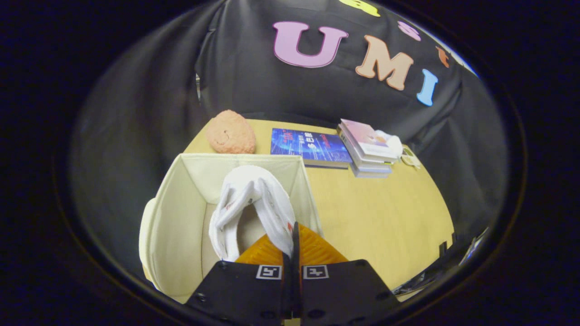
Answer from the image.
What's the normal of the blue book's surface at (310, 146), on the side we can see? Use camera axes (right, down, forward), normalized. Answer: (0.18, -0.69, -0.70)
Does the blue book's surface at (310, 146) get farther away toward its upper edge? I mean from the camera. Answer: Yes.
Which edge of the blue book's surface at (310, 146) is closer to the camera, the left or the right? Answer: The left edge.
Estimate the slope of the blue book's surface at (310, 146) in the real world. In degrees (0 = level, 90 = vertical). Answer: 1 degree.
